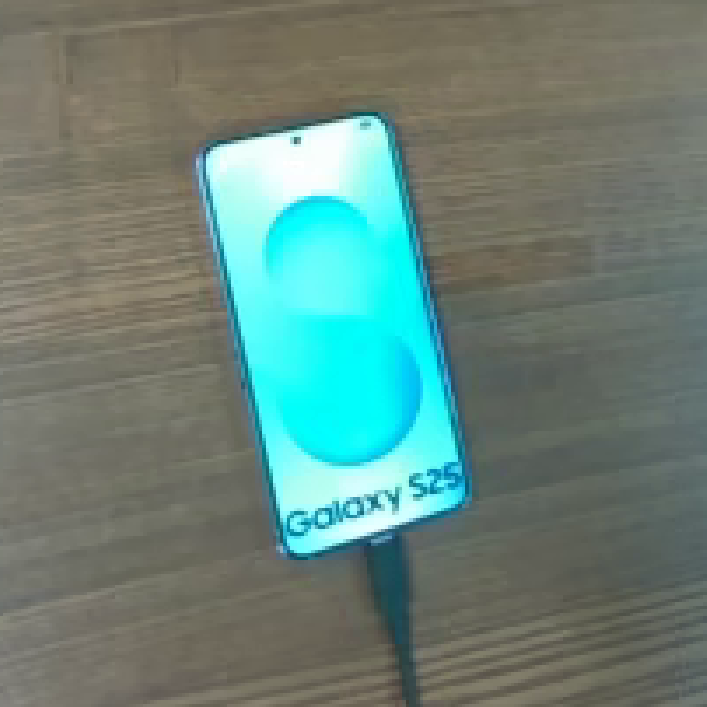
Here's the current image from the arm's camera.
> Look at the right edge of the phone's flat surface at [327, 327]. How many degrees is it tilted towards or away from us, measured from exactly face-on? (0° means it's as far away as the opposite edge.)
9 degrees away
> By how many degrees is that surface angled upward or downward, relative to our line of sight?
4 degrees down
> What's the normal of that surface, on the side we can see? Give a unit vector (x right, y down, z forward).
(0.18, 0.08, -0.98)
